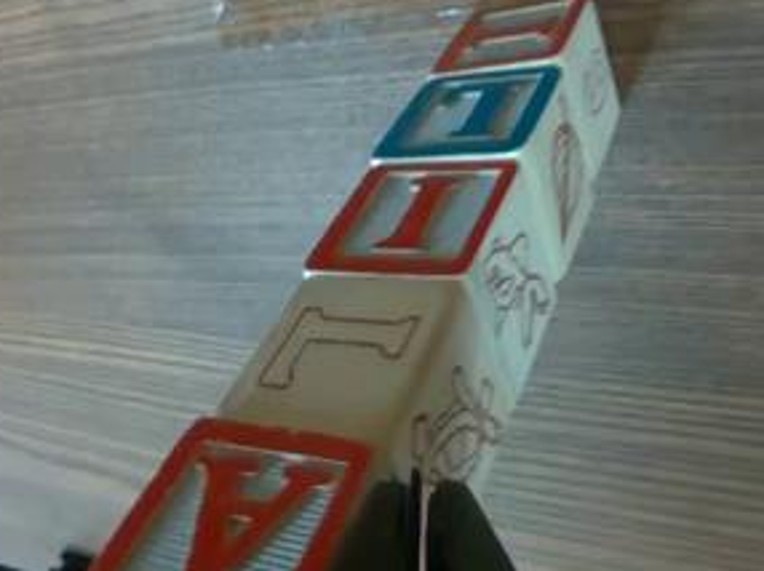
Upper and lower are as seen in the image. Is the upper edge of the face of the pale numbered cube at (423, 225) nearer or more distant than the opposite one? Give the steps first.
Normal (right, down, forward): (-0.33, -0.73, -0.60)
Result: More distant
